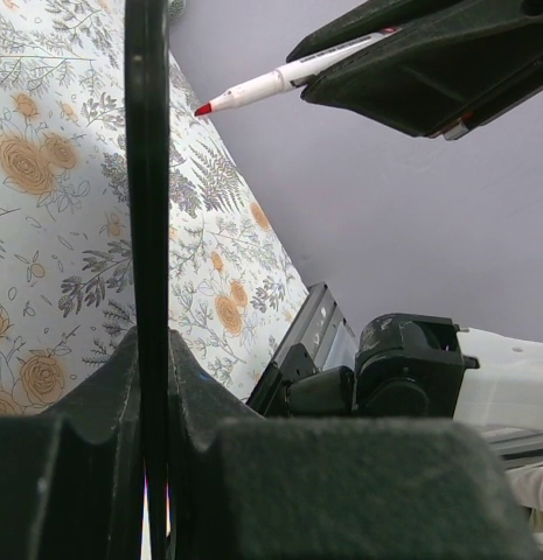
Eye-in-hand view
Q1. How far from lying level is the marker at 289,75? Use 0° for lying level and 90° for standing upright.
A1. 54 degrees

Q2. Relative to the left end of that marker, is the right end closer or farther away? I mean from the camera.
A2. farther away

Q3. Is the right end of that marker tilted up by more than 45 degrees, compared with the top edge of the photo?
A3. no

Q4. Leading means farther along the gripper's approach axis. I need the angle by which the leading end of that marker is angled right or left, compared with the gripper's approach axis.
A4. 69 degrees right

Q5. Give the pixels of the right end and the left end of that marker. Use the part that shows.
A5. 398,27 and 196,116

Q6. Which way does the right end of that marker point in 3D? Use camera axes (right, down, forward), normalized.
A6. [0.87, -0.42, 0.26]

